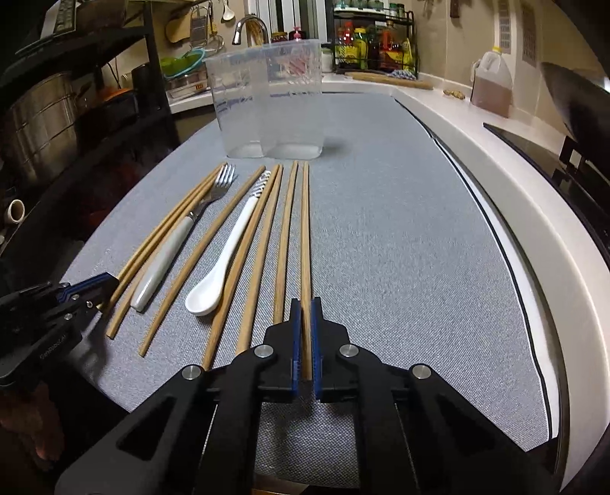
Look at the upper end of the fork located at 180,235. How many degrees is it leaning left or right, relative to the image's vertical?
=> 36° right
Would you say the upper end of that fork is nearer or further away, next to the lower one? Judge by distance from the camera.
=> further away
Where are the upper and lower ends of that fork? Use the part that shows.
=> 236,167 and 133,308
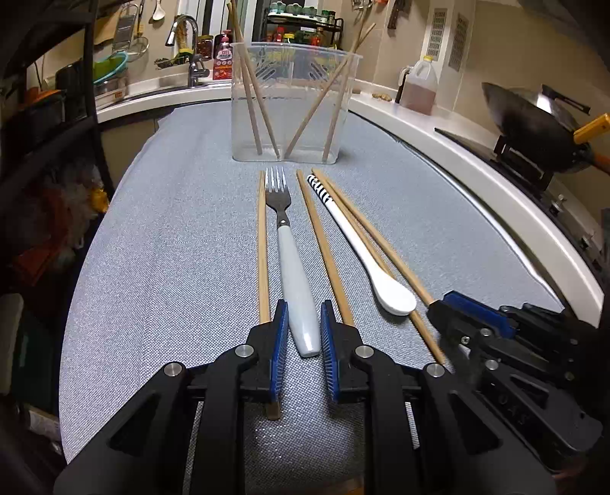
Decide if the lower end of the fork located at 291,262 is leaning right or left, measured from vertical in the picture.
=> right
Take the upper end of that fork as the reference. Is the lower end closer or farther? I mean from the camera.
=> closer
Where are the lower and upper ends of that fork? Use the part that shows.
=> 310,356 and 273,167
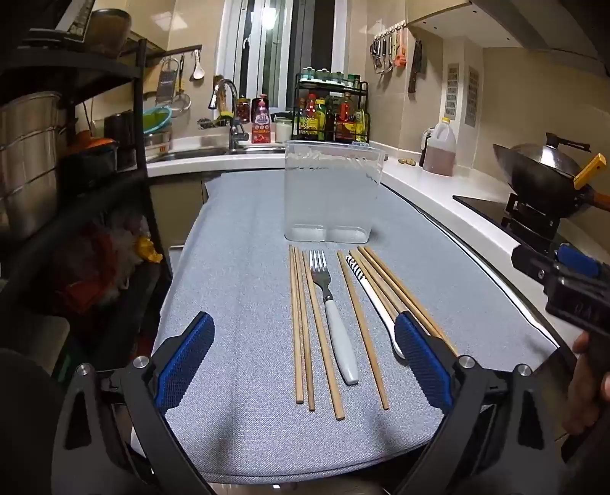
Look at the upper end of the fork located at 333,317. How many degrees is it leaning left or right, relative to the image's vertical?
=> 17° left
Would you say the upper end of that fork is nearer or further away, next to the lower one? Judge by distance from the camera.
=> further away
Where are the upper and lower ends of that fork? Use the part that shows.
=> 313,249 and 353,384
